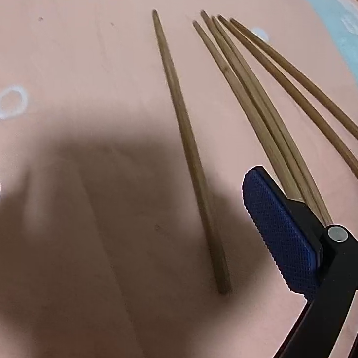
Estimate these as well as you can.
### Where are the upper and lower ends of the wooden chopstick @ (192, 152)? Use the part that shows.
(151, 10) and (223, 294)

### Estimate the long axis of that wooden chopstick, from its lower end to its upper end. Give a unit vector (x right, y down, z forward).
[-0.19, -0.89, 0.41]

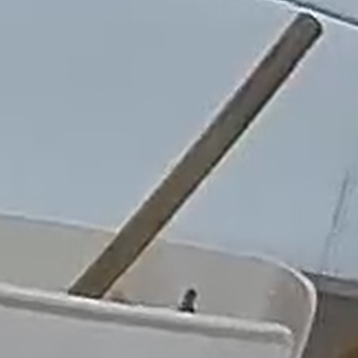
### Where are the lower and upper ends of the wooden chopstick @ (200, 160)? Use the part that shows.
(79, 301) and (315, 16)

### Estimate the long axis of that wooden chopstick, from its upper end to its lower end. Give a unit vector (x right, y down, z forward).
[-0.67, 0.74, -0.06]

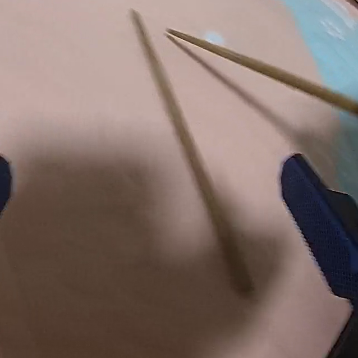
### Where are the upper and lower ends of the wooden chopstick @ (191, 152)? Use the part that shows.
(132, 9) and (248, 294)

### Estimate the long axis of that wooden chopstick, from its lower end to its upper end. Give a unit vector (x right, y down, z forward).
[-0.31, -0.85, 0.43]

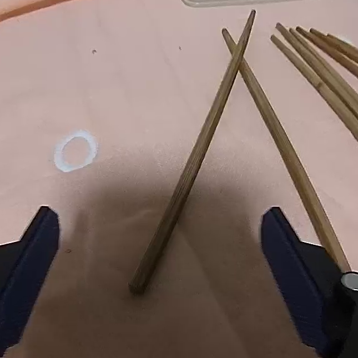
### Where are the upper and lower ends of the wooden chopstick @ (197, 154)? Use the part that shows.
(255, 10) and (134, 294)

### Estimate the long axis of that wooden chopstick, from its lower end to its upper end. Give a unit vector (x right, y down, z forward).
[0.35, -0.77, 0.53]

